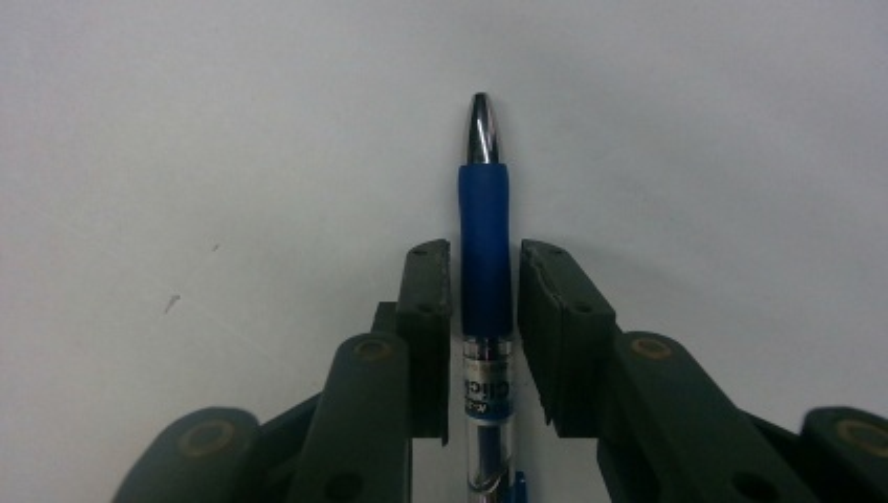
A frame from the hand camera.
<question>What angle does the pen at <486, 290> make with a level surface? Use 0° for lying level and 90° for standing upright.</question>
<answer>1°</answer>
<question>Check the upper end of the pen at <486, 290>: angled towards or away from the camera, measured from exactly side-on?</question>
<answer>towards</answer>
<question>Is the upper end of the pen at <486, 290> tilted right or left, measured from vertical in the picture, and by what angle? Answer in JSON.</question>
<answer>{"direction": "left", "degrees": 1}</answer>
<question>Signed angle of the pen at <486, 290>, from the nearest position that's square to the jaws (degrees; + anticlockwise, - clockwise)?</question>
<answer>2</answer>
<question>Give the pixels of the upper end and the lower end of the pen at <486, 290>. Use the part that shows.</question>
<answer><482, 93> and <490, 502></answer>
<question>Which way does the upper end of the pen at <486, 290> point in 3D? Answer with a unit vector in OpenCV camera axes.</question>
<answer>(-0.03, -0.99, -0.14)</answer>
